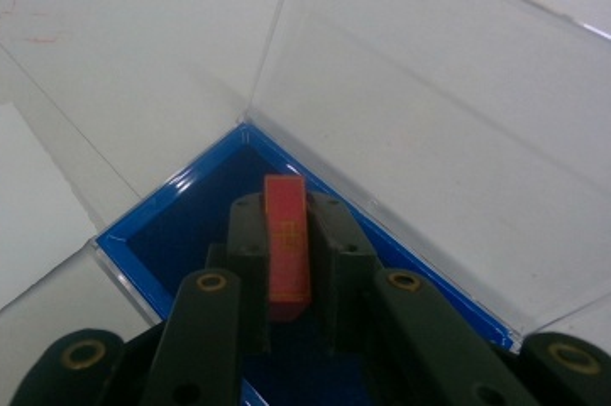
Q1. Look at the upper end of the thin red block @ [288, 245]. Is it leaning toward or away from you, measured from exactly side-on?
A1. Away from me.

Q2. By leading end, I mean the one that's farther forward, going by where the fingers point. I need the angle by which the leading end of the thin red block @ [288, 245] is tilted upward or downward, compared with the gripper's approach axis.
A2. Upward by 48 degrees.

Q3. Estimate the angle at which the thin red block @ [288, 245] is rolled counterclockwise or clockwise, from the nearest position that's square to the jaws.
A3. Counterclockwise by 3 degrees.

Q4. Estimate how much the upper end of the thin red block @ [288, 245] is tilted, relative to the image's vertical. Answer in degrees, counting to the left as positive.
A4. 5

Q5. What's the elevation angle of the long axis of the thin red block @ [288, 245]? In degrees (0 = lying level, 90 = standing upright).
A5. 3 degrees.

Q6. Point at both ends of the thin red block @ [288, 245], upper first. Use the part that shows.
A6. [282, 174] and [294, 320]

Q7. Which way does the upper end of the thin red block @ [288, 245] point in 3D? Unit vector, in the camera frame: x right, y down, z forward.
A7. x=-0.10, y=-0.91, z=0.40

